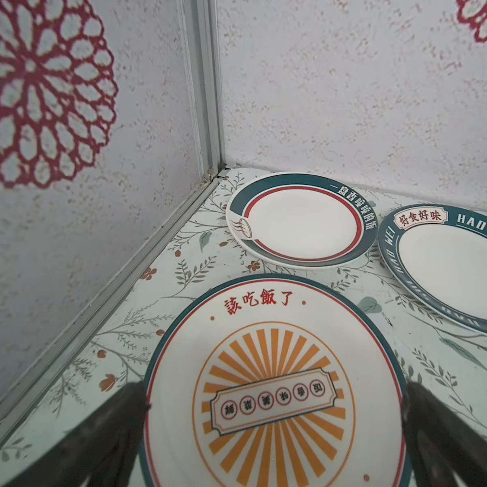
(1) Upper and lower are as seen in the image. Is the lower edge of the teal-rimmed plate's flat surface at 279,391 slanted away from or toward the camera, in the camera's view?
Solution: Toward the camera
